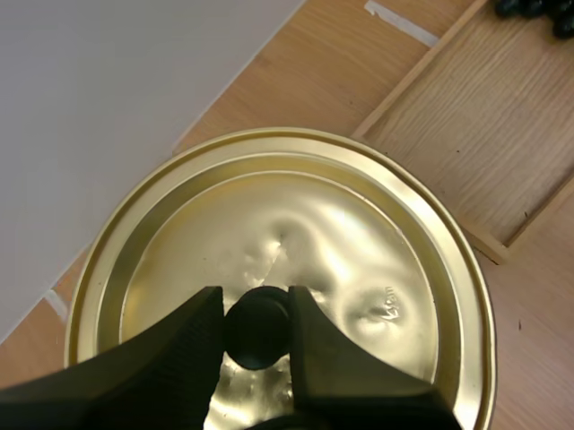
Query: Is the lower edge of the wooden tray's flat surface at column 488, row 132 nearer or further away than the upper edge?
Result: nearer
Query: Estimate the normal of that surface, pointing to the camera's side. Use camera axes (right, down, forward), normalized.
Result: (-0.23, -0.17, -0.96)
